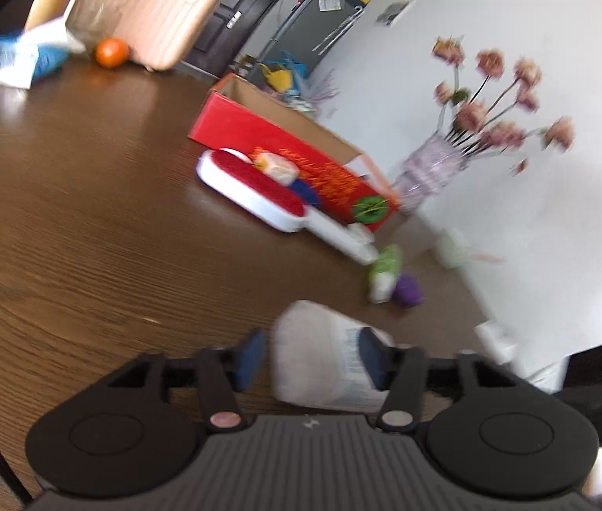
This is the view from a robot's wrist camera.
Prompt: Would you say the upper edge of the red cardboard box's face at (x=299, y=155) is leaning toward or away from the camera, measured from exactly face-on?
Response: toward

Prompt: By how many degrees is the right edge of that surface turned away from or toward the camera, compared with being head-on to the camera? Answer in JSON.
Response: {"direction": "away", "degrees": 5}

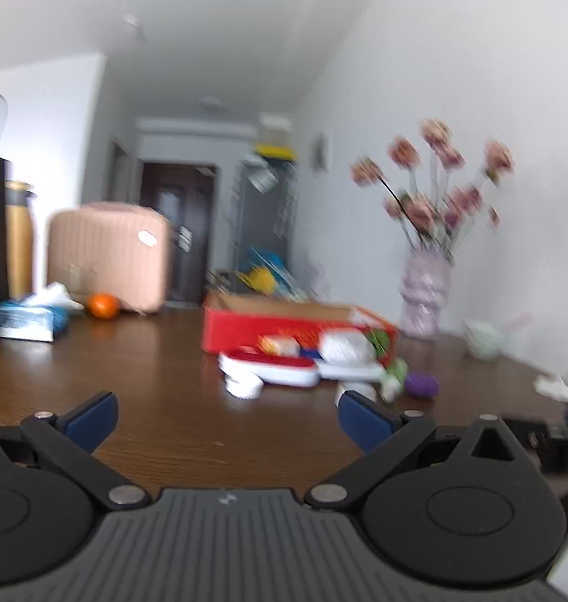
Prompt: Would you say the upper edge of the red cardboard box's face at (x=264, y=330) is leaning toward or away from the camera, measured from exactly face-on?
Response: toward

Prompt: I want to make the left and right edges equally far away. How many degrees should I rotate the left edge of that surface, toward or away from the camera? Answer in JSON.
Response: {"turn": "away", "degrees": 5}

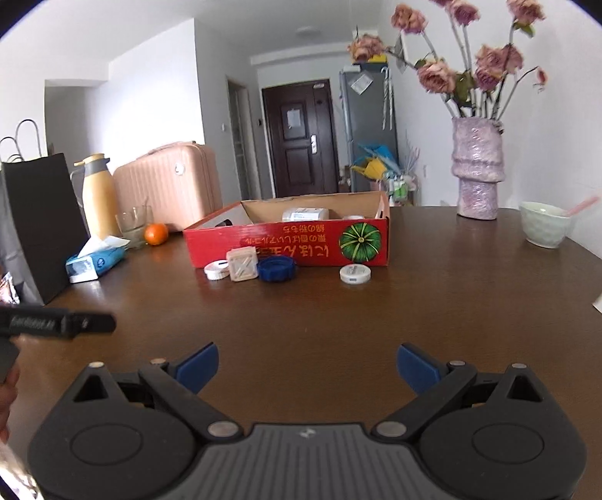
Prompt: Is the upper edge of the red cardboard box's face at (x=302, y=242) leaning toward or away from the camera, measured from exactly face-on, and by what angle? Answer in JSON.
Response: {"direction": "toward", "degrees": 22}

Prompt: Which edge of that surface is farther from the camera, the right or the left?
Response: the left edge

